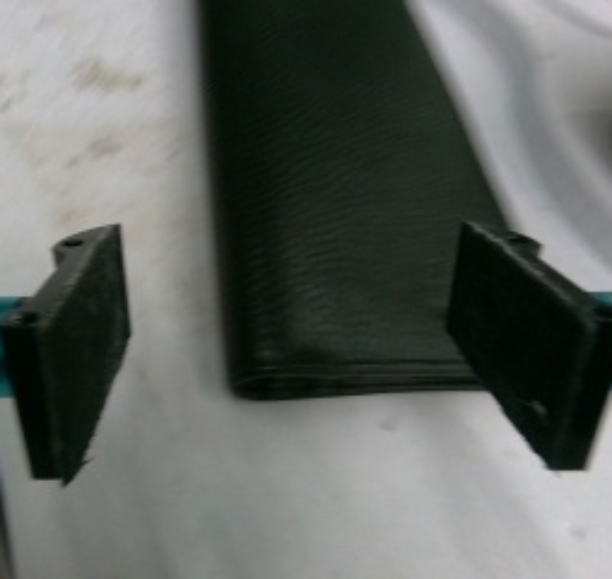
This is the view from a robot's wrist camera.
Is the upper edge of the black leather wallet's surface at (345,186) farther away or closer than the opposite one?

farther away

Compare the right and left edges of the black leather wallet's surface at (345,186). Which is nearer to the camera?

left

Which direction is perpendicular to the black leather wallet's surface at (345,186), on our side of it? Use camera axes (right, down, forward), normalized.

(0.32, -0.51, -0.80)

